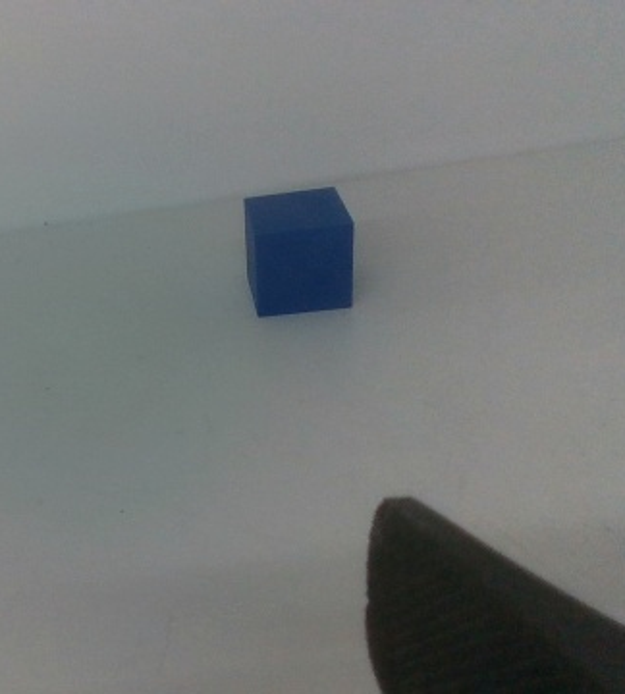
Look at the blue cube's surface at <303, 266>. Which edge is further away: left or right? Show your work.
Normal (right, down, forward): (0.14, 0.65, -0.74)
Result: The right edge.
